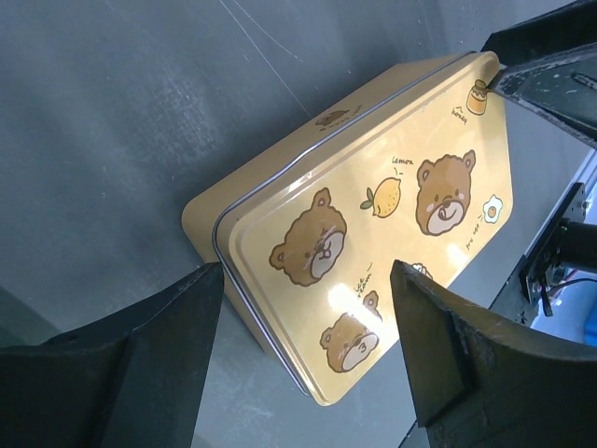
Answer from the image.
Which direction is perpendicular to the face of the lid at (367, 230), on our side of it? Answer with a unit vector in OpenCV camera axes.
(0.56, 0.19, -0.81)
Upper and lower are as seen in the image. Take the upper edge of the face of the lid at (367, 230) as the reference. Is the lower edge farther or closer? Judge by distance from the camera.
farther
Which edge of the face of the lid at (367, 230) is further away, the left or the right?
the right edge
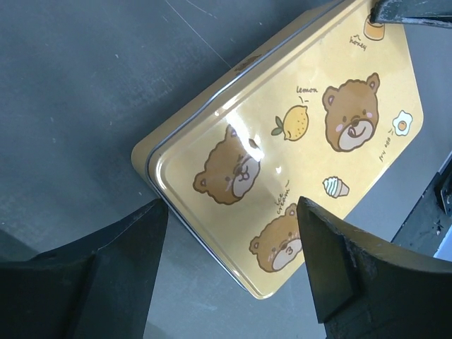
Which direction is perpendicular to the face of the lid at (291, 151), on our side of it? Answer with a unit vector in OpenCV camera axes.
(0.46, 0.18, -0.87)
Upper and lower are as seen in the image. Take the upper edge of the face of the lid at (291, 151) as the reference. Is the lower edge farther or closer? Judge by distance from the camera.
farther
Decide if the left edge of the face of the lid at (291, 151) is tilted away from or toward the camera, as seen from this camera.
toward the camera
